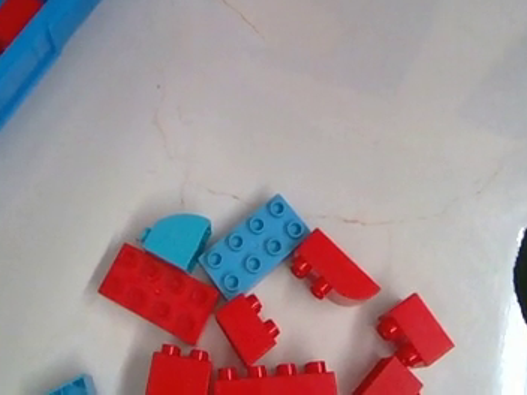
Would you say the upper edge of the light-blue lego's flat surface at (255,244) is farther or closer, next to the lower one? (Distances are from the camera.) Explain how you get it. Normal (right, down, forward): [0.06, -0.27, -0.96]
Result: Farther.
